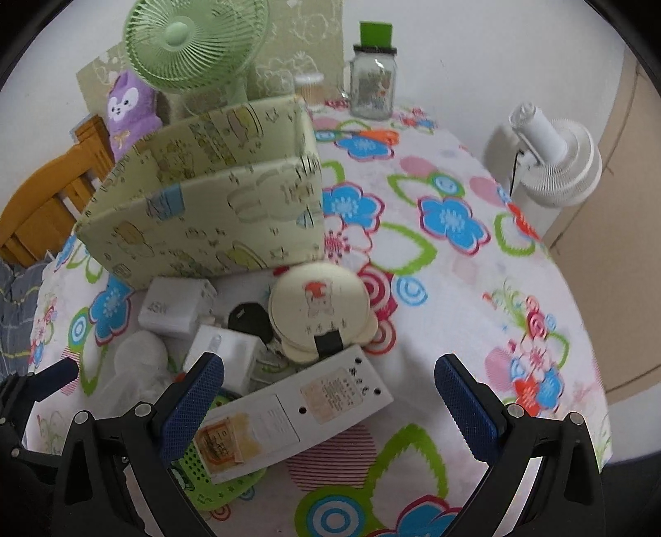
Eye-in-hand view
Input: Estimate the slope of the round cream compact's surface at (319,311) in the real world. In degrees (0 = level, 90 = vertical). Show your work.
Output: Normal (right, down, forward): x=0.00, y=-0.58, z=-0.81
Up: x=-0.02, y=-0.57, z=-0.82
Result: 2 degrees
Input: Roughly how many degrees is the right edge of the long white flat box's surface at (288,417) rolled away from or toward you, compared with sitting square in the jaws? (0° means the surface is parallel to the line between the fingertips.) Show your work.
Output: Normal (right, down, forward): x=0.08, y=-0.62, z=-0.78
Line between the fingertips: x=1.00, y=0.00, z=0.01
Result: Away by 4 degrees
